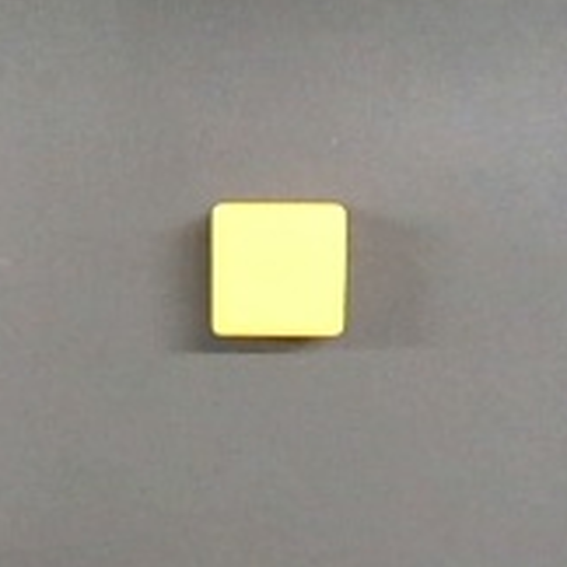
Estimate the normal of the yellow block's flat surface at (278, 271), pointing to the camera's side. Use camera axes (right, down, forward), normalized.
x=0.07, y=0.00, z=-1.00

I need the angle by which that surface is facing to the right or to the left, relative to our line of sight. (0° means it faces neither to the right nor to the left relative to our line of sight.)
4° right

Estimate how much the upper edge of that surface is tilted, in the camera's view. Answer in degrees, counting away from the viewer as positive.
1

